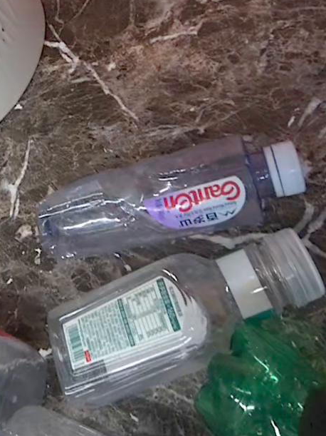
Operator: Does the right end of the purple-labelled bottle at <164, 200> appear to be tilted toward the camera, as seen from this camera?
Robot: yes
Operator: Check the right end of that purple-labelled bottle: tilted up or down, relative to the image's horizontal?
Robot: up
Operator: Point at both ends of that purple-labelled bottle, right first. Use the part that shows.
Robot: <301, 162> and <39, 234>
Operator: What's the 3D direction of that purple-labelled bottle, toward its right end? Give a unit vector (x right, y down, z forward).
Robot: (0.94, -0.25, -0.24)
